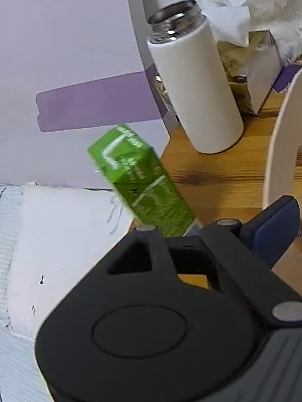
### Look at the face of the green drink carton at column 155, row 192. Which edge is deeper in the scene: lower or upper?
The lower edge

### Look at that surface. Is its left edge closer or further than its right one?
Closer

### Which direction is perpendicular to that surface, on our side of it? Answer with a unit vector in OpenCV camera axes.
(0.46, 0.41, -0.79)

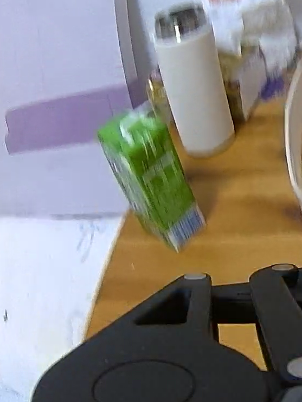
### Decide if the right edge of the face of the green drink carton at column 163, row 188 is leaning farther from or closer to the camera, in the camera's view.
Farther from the camera

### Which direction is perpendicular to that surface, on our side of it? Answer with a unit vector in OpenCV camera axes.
(0.53, 0.34, -0.78)

